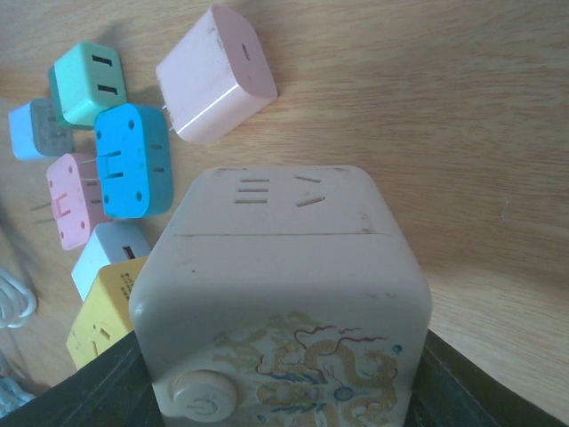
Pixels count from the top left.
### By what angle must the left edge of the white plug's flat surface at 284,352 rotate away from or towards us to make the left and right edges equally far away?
0 deg

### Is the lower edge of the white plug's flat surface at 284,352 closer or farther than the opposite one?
Farther

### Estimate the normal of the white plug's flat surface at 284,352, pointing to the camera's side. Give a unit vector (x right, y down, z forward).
[0.00, 0.43, -0.90]

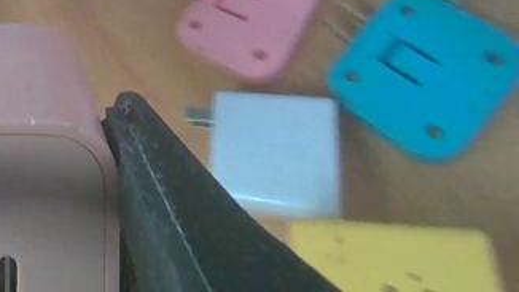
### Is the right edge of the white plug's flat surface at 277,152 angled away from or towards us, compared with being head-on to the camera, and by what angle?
8 deg towards

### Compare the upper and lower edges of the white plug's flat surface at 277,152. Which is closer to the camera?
Lower

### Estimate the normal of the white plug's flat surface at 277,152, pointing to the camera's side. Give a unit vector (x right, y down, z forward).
[-0.15, -0.24, -0.96]

